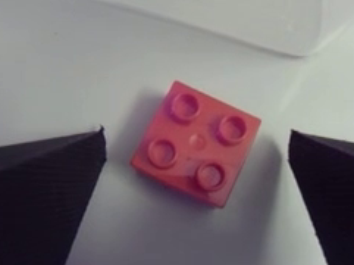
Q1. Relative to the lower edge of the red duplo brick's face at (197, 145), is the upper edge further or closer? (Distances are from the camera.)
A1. Further

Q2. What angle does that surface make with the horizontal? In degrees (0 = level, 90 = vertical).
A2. 0 degrees

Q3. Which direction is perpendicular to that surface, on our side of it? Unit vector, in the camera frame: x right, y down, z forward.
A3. x=0.01, y=-0.21, z=-0.98

